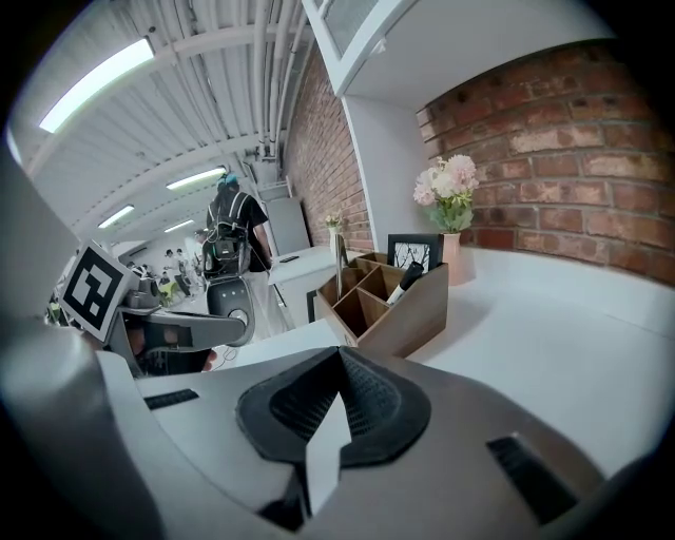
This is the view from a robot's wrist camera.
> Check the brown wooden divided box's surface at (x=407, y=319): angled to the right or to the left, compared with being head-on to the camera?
to the right
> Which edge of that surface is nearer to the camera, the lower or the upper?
the upper edge
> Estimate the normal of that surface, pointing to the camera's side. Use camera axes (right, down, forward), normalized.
[0.35, 0.17, -0.92]
